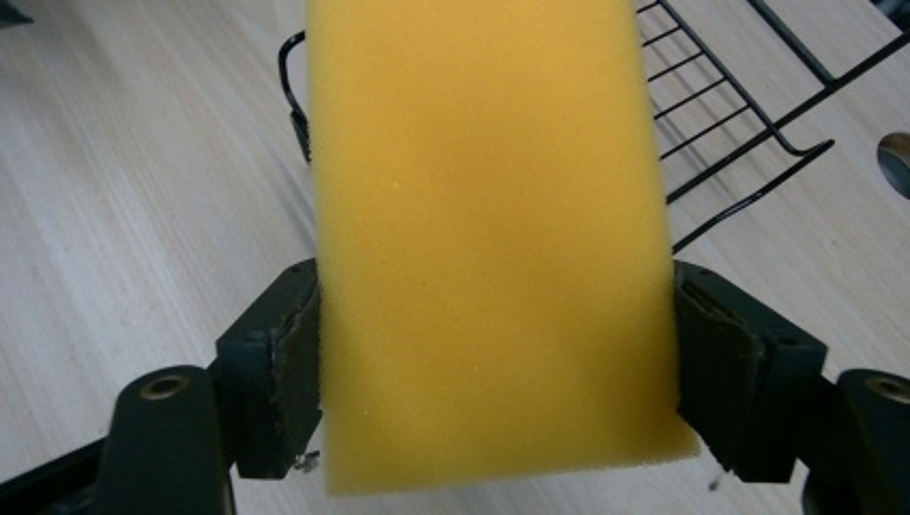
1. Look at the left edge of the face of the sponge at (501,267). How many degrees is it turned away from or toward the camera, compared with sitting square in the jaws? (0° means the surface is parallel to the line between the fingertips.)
Toward the camera by 1°
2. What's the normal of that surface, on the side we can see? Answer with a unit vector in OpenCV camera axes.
x=0.02, y=-0.09, z=-1.00
